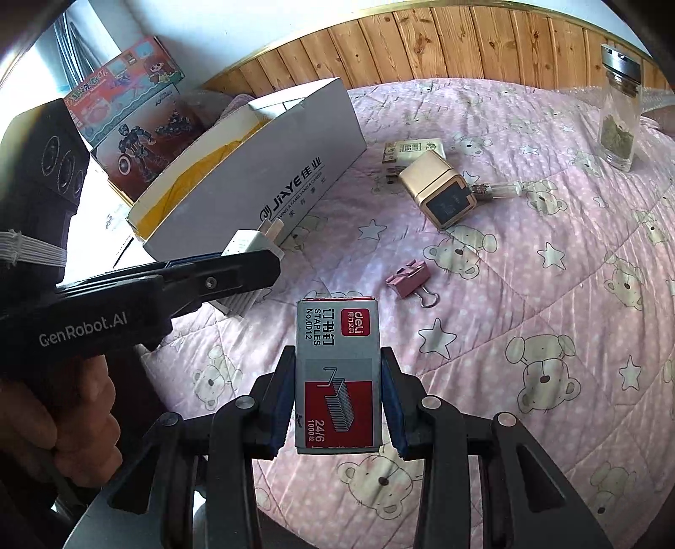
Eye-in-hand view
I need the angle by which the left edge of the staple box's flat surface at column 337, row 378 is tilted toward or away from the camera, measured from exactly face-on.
1 degree away
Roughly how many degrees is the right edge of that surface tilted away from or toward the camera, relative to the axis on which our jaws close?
1 degree toward
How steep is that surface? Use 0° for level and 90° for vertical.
21 degrees
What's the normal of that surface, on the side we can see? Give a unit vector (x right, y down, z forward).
[-0.02, -0.46, -0.89]
